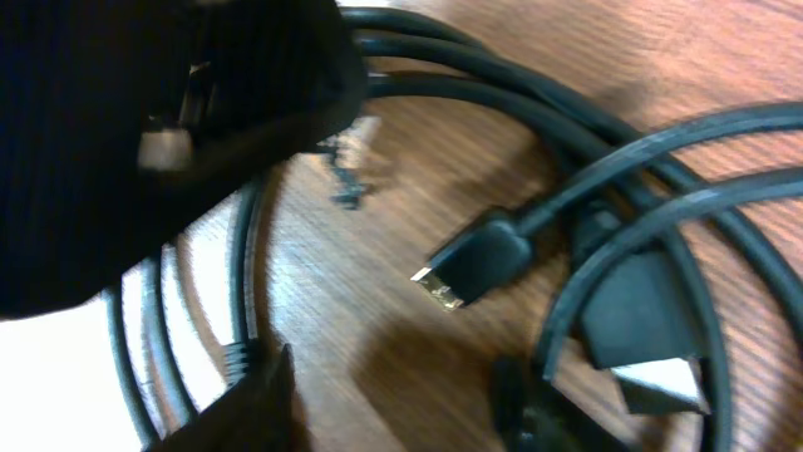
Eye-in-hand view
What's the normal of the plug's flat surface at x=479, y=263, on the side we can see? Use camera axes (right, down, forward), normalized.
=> (-0.30, 0.23, -0.93)
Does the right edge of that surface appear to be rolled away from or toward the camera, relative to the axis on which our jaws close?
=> toward
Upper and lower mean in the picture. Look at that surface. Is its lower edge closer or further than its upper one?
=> further
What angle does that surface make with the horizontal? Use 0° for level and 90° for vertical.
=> 18°
